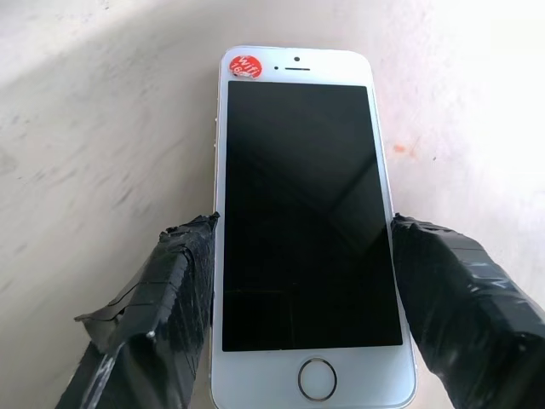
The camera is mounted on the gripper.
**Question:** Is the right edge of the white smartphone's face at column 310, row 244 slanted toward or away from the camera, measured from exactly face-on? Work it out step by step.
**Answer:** Normal (right, down, forward): x=0.09, y=-0.37, z=-0.92
Result: Away from the camera

